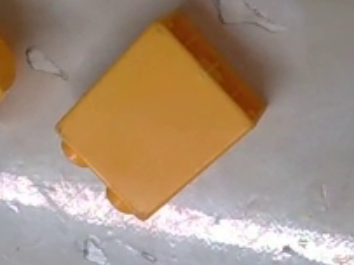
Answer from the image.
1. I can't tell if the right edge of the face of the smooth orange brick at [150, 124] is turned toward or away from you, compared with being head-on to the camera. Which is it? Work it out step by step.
Normal (right, down, forward): [-0.29, 0.29, -0.91]
Result: toward me
